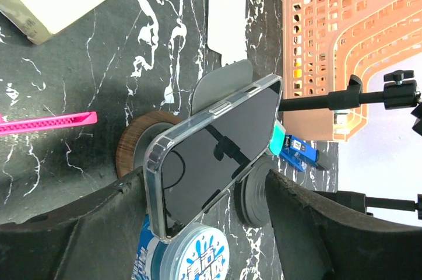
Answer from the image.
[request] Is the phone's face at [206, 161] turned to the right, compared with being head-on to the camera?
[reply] yes
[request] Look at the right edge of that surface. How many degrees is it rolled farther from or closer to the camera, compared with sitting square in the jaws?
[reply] farther by 54 degrees
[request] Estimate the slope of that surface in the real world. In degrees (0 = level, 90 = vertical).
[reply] 23 degrees
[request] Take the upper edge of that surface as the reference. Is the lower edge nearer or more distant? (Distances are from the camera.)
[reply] more distant
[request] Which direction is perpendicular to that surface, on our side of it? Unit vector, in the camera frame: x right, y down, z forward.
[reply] (0.81, 0.35, -0.47)
